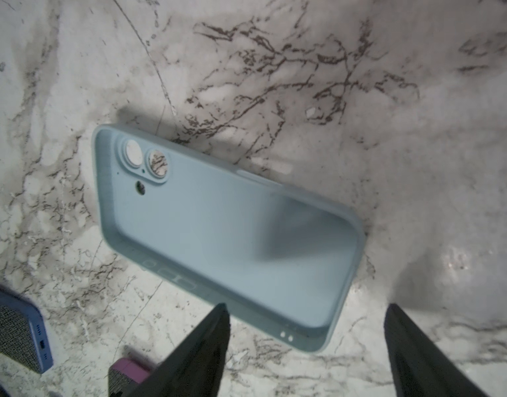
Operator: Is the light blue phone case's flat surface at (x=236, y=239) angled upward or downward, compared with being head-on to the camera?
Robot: Down
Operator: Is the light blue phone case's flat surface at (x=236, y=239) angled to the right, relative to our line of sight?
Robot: No
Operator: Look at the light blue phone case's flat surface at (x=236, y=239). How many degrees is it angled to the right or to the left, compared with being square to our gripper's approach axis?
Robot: 17 deg left
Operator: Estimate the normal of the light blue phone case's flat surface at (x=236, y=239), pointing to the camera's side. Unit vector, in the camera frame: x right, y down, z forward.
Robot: (-0.50, 0.25, -0.83)
